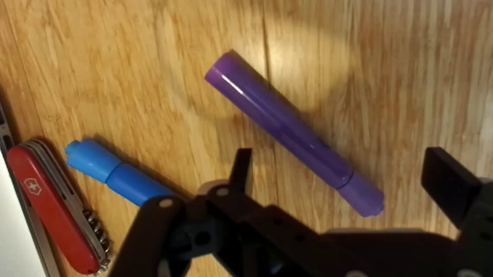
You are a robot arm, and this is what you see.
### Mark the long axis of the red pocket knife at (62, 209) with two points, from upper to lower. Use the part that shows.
(23, 142) and (99, 274)

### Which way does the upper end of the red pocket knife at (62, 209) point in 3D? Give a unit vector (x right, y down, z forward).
(-0.39, -0.90, -0.19)

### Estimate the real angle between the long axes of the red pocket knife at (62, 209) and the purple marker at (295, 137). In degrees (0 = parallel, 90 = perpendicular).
27 degrees

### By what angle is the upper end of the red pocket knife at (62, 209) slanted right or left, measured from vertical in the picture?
left by 30 degrees

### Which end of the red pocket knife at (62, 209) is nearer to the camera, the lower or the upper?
upper

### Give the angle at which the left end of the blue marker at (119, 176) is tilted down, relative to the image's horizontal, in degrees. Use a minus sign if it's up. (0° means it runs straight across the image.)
-30

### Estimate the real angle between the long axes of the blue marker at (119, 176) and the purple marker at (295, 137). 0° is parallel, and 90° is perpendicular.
10 degrees

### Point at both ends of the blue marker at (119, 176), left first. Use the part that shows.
(67, 146) and (166, 203)

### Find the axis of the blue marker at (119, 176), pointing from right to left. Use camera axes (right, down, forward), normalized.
(-0.85, -0.53, -0.02)

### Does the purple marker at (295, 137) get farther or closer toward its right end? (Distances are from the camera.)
farther

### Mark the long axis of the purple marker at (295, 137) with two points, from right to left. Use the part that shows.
(381, 212) and (212, 65)

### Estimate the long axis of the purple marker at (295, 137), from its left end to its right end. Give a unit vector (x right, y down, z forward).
(0.76, 0.64, 0.12)

